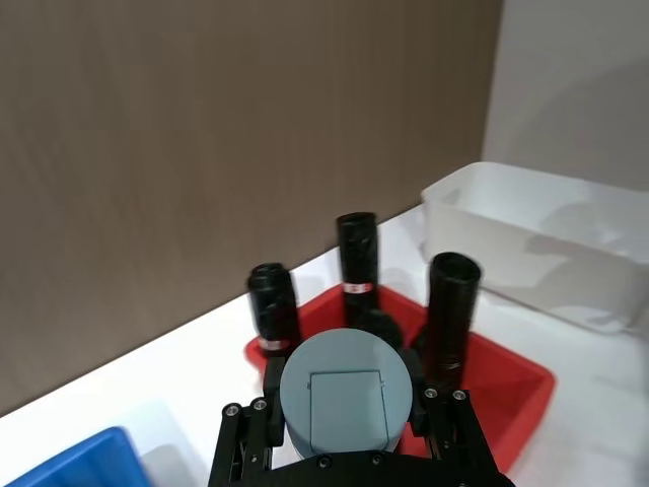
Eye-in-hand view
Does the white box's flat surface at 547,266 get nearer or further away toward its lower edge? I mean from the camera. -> further away
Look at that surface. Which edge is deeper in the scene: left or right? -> left
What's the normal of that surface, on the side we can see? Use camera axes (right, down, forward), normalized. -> [-0.70, 0.46, -0.55]
